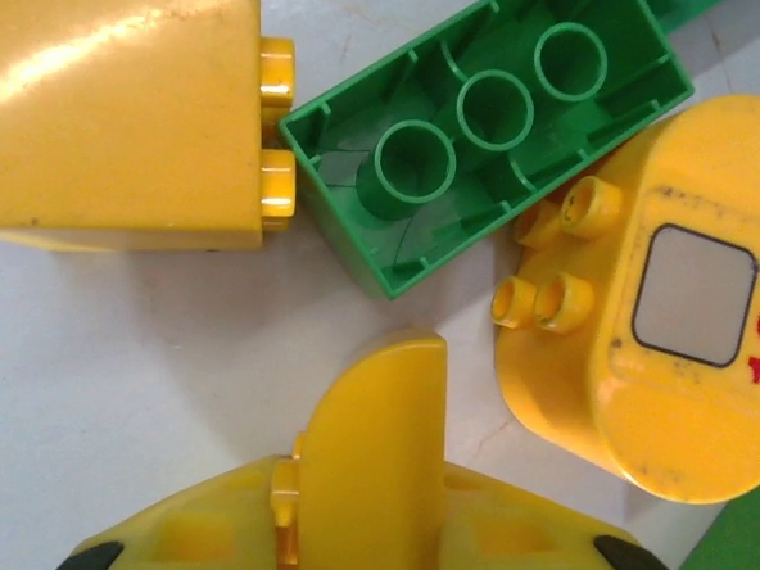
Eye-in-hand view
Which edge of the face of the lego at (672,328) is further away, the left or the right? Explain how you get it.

Normal (right, down, forward): [0.20, -0.02, -0.98]
Result: right

